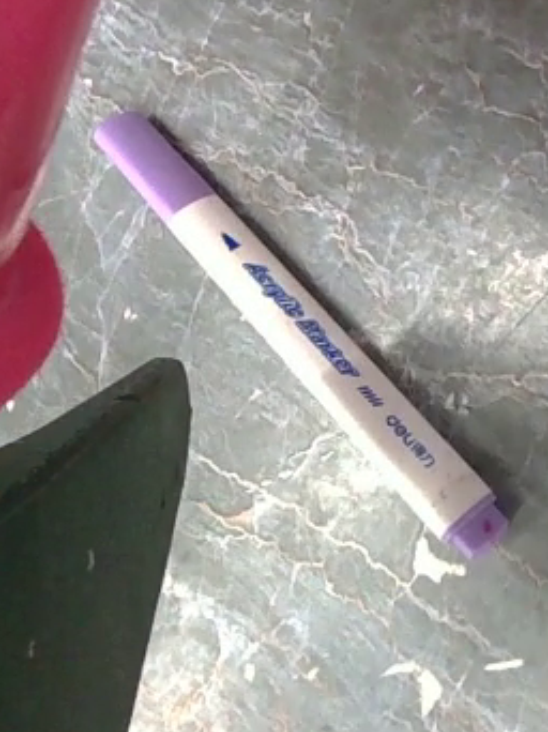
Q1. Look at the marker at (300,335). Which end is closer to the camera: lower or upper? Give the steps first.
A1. Ends: lower (490,548); upper (109,118)
Axis, upper to lower (right, down, forward): x=0.60, y=0.70, z=-0.39
Result: Lower.

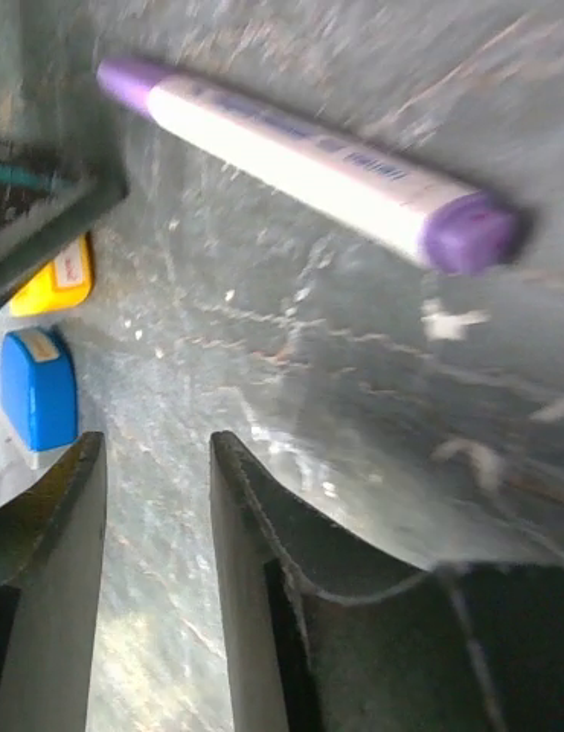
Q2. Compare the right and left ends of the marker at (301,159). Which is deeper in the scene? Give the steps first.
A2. Ends: right (507,259); left (100,64)
Axis, left to right (right, down, forward): x=0.58, y=0.52, z=-0.63
Result: Left.

